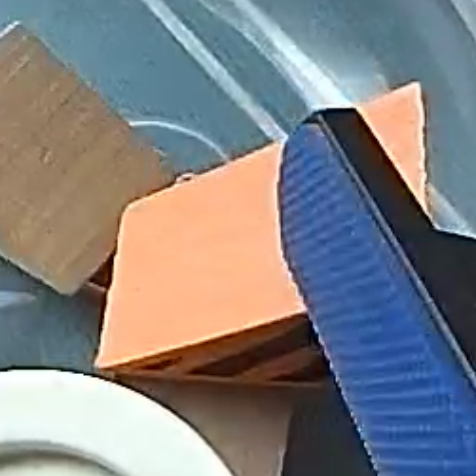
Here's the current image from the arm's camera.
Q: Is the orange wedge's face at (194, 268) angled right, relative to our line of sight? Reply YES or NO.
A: NO
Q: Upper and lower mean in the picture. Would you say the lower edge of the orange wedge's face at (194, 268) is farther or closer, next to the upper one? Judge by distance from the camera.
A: closer
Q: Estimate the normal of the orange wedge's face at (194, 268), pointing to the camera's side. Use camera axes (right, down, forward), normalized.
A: (-0.62, -0.43, -0.65)
